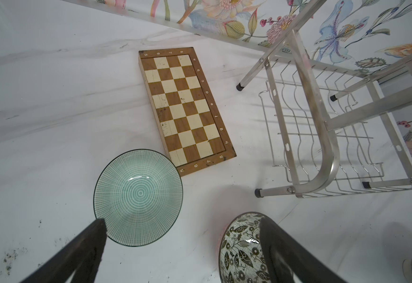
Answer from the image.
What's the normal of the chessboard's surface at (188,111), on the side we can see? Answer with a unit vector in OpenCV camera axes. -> (0.36, -0.30, -0.88)
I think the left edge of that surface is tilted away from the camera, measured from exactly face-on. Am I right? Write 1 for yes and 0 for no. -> 0
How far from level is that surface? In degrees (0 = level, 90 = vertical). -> 0 degrees
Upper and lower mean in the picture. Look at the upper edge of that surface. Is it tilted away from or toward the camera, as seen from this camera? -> away
